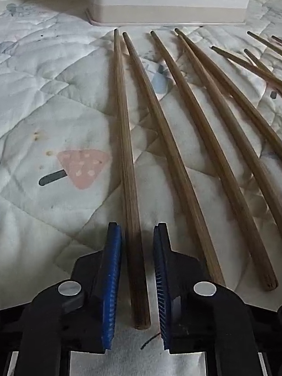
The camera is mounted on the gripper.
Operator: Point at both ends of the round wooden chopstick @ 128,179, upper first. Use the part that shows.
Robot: 116,29 and 143,329
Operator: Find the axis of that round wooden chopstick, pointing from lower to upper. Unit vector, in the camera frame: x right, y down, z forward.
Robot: (-0.10, -0.83, 0.55)
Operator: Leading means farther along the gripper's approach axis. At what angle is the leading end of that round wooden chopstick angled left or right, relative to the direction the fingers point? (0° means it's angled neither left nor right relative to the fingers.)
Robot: 6° left
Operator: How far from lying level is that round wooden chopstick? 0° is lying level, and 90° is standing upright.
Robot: 1°
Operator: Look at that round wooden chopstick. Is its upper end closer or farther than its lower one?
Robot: farther
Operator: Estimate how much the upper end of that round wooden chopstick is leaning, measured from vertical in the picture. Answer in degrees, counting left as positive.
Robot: 5
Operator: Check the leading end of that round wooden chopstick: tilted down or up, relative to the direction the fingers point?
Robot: up
